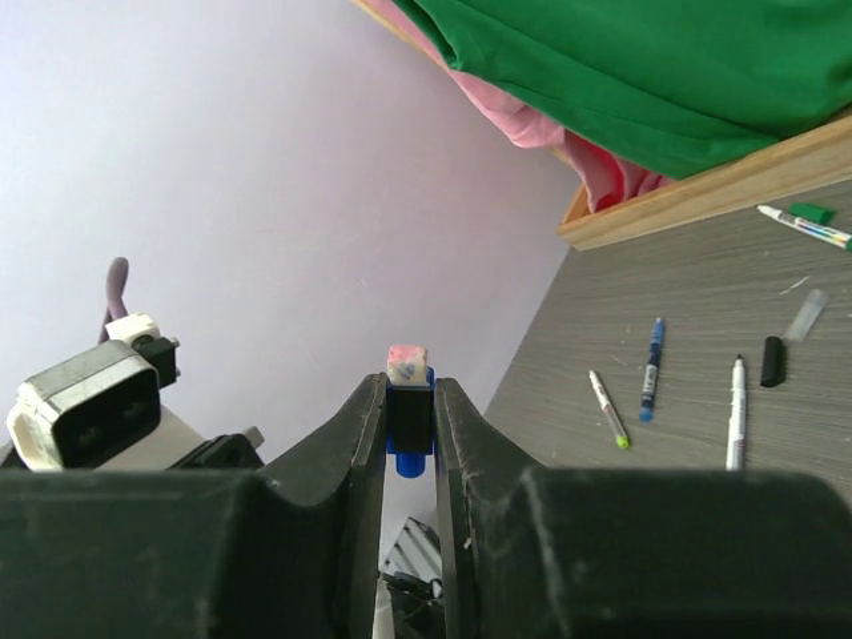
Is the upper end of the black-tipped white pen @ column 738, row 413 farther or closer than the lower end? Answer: farther
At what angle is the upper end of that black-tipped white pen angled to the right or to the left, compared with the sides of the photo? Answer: right by 3°
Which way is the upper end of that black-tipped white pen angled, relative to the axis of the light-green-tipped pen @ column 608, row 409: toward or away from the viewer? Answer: toward
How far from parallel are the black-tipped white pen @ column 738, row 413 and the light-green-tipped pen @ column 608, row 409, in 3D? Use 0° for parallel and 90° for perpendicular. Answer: 34°
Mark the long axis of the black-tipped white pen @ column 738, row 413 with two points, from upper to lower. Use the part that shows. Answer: column 741, row 356 and column 735, row 471
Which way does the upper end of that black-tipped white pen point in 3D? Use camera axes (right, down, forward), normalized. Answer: (0.35, -0.78, 0.52)
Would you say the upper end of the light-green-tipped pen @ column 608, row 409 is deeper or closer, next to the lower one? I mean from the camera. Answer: deeper
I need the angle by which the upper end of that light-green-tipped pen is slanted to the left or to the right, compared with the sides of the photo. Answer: left by 25°
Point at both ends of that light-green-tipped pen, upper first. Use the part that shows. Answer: column 590, row 370 and column 627, row 449
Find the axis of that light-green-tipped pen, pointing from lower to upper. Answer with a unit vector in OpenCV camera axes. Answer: (0.02, -0.46, 0.89)
